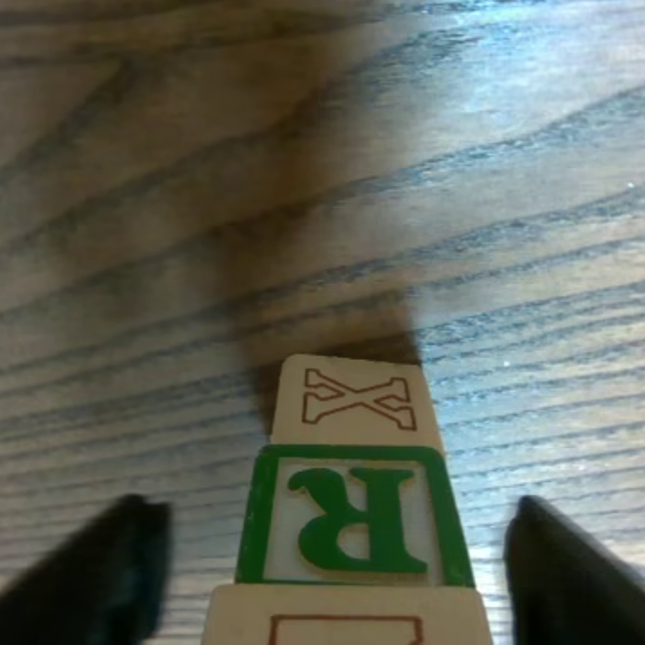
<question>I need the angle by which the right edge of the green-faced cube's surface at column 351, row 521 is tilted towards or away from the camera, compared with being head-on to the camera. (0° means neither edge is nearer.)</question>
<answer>Away from the camera by 3 degrees</answer>
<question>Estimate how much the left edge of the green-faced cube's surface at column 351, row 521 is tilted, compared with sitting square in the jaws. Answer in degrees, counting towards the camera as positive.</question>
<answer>0</answer>
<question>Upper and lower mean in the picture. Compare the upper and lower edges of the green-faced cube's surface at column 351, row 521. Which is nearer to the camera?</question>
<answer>The lower edge</answer>
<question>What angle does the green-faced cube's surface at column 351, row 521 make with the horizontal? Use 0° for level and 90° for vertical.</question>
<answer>88 degrees</answer>
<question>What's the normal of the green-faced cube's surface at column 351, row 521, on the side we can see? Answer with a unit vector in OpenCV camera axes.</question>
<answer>[0.01, -0.90, -0.43]</answer>
